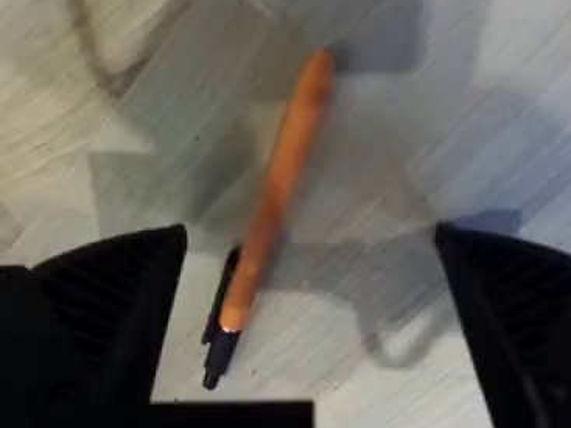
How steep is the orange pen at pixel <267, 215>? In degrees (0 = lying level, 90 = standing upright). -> 2 degrees
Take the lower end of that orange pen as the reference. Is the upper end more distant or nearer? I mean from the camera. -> Nearer
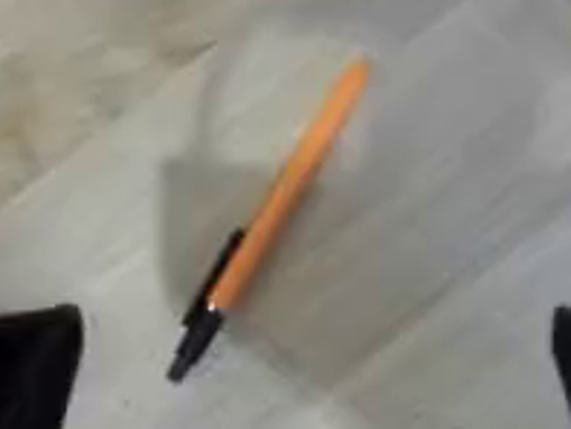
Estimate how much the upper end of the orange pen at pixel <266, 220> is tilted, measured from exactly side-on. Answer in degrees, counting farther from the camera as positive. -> -1
